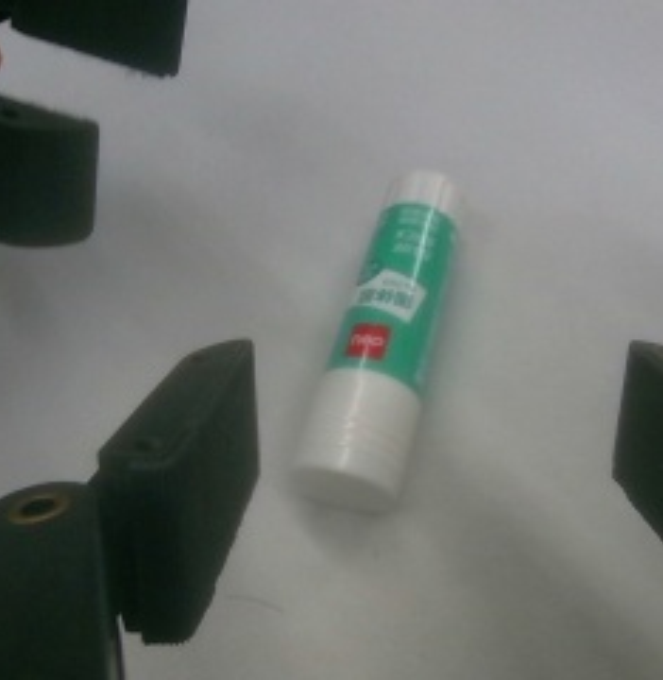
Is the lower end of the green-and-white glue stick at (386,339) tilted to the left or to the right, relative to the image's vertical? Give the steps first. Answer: Ends: lower (341,506); upper (431,172)
Result: To the left
